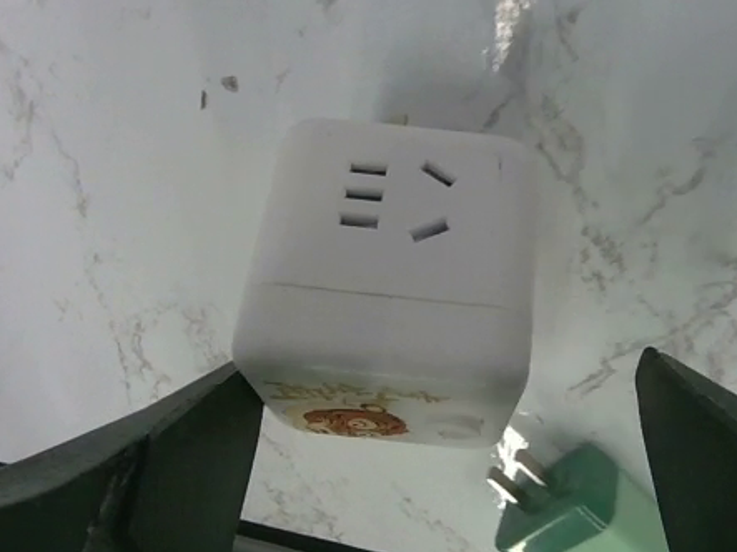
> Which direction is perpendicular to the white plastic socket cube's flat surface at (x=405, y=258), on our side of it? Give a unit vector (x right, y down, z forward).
[-0.07, -0.47, -0.88]
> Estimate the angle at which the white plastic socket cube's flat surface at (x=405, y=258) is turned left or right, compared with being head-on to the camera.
2 degrees left.
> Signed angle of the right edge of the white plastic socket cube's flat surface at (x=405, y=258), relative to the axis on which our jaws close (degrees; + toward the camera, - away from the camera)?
-3
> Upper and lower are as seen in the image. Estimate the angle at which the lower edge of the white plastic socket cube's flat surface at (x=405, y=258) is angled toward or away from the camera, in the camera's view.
30 degrees toward.
